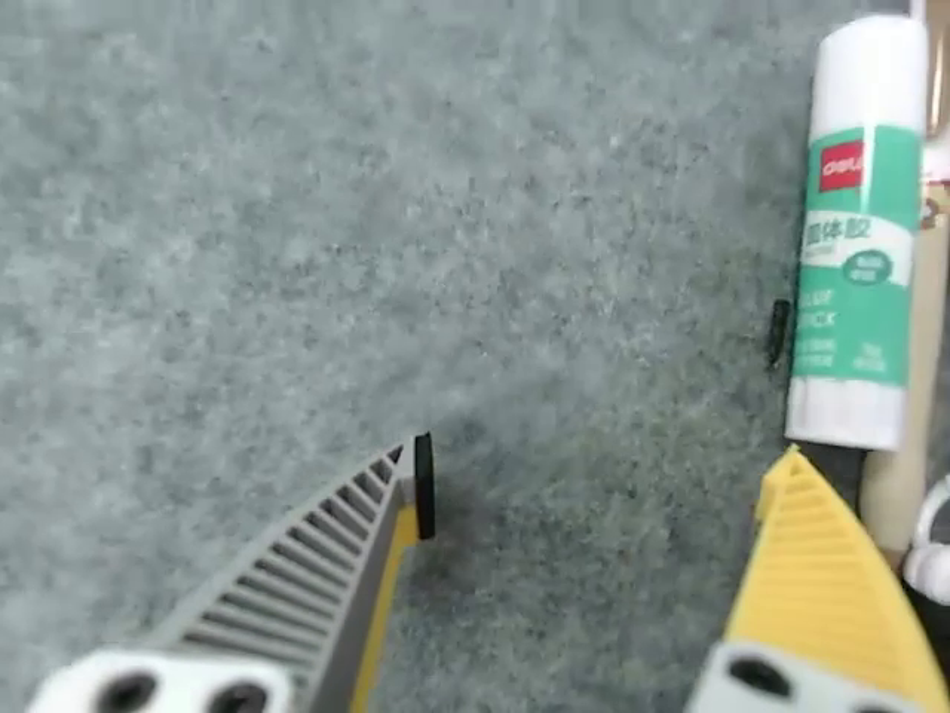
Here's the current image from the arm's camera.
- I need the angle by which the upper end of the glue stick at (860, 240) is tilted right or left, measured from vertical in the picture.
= right by 4 deg
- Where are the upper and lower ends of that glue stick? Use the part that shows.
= (874, 15) and (844, 447)
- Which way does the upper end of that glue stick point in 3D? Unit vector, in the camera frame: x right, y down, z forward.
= (0.11, -0.99, 0.05)
